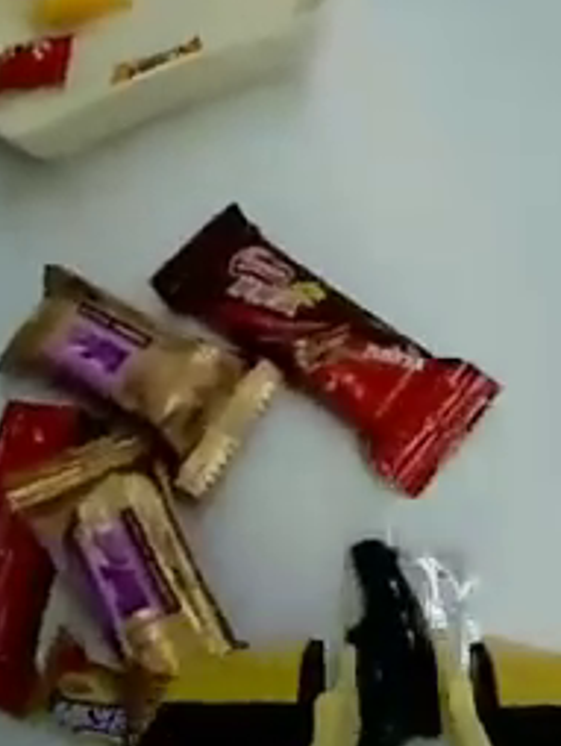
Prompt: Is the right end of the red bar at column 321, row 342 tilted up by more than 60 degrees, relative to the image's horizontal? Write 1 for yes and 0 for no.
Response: 0

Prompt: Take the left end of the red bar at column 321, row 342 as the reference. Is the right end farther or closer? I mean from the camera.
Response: Closer

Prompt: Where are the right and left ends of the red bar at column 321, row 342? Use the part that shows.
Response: column 461, row 447 and column 182, row 237

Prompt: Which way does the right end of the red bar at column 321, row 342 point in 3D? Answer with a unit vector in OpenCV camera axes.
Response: x=0.73, y=0.58, z=-0.35

